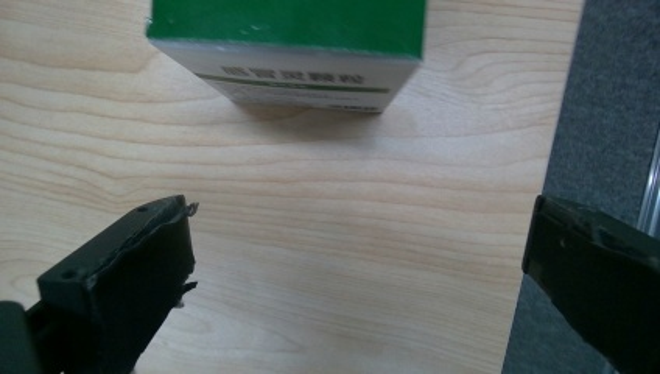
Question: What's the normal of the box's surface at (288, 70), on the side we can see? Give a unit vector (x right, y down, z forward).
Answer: x=-0.08, y=1.00, z=0.03

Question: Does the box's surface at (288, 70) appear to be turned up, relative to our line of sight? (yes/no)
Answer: no

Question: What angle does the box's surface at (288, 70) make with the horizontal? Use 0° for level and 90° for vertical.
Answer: 89°

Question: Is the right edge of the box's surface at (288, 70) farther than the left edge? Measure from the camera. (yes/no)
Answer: no

